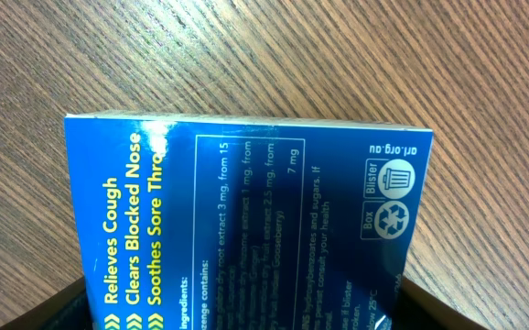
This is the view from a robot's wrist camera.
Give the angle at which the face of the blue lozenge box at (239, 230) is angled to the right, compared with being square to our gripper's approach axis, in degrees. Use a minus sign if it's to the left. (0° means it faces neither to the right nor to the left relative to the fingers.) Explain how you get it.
Normal (right, down, forward): (0.11, 0.13, -0.99)
Fingers: (-0.05, -0.44, 0.90)
Result: 3
